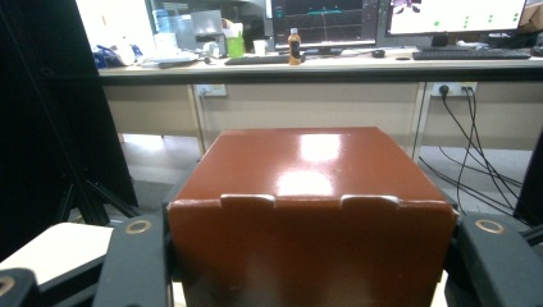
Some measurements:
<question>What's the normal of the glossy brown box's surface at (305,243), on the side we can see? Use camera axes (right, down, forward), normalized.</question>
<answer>x=-0.05, y=0.30, z=-0.95</answer>
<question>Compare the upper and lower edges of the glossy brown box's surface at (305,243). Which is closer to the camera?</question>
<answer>upper</answer>
